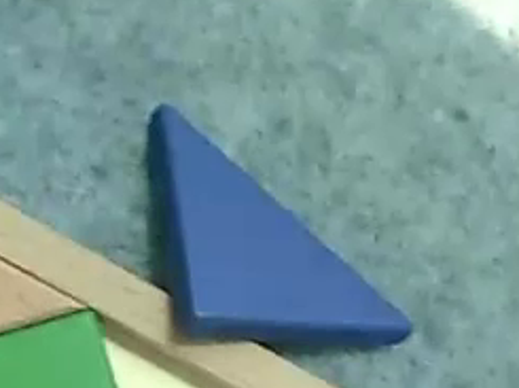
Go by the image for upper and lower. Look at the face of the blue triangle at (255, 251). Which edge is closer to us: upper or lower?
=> The lower edge
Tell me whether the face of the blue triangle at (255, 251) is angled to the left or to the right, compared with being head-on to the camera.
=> To the right
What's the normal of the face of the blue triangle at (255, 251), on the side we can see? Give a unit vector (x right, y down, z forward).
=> (0.40, -0.55, -0.73)
